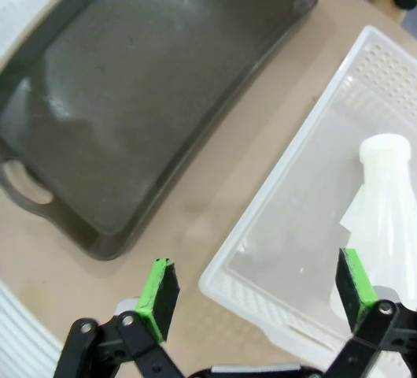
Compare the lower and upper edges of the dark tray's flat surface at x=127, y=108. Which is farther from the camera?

The upper edge

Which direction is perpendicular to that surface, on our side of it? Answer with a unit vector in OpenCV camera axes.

[-0.04, -0.11, -0.99]

